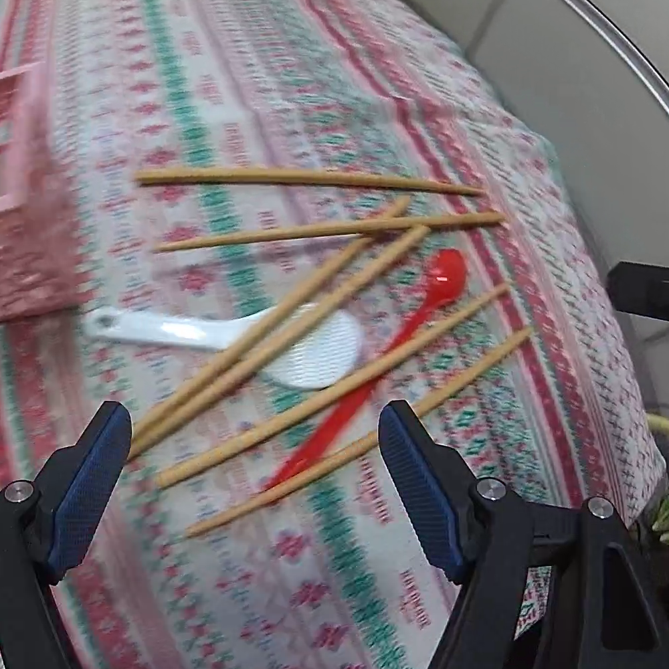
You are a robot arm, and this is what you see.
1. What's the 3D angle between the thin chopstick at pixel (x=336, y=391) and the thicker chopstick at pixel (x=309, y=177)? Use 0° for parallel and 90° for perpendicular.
23 degrees
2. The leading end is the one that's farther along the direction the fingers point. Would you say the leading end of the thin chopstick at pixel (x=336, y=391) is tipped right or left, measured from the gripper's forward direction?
Right
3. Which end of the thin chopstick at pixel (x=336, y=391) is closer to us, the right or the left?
The left end
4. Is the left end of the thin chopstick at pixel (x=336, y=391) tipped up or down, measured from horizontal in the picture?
Down
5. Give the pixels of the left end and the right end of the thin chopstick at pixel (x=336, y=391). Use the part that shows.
(x=156, y=483) and (x=506, y=283)
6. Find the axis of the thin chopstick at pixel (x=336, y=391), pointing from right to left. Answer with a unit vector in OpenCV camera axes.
x=-0.82, y=0.43, z=-0.38
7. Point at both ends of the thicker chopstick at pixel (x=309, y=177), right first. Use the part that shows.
(x=483, y=193) and (x=134, y=177)
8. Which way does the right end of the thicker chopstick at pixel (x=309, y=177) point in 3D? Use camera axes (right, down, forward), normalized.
x=0.94, y=-0.05, z=0.32
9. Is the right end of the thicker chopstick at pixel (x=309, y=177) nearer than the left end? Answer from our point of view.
No
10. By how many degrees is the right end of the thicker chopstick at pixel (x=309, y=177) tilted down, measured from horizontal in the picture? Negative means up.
2
